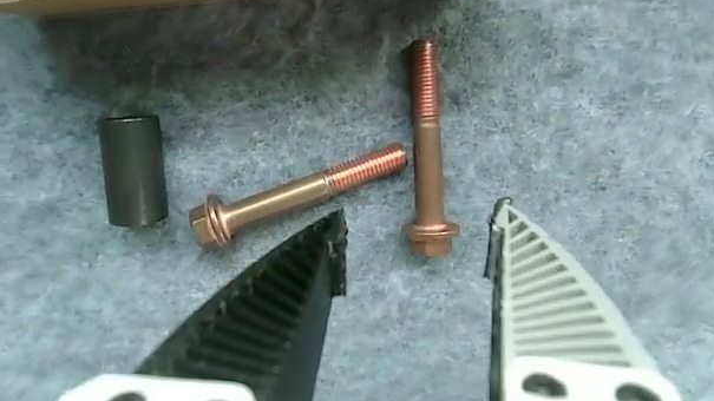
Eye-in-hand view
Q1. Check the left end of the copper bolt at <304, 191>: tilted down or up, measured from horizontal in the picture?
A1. Down.

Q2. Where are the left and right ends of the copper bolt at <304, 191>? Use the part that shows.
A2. <193, 232> and <407, 153>

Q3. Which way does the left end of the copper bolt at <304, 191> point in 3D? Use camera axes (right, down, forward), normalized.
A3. [-0.93, 0.35, -0.09]

